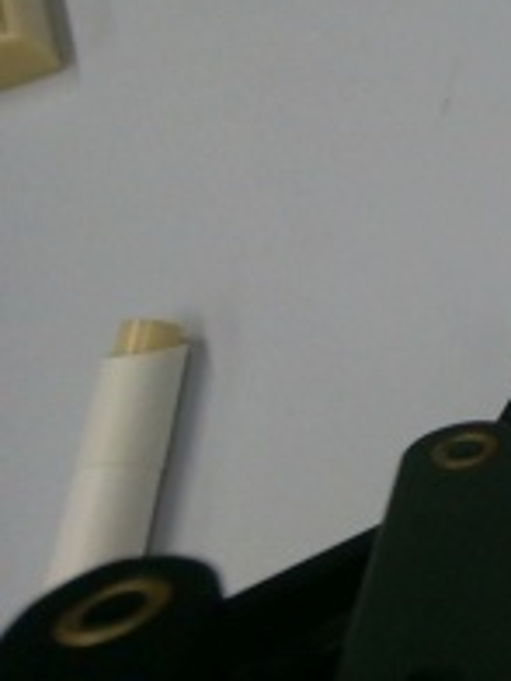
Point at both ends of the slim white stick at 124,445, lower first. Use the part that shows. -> 89,580 and 155,322
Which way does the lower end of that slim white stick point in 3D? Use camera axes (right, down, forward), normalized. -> [-0.13, 0.95, -0.27]
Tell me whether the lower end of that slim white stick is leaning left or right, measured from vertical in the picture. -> Left
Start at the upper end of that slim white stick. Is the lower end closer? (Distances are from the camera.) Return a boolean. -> True
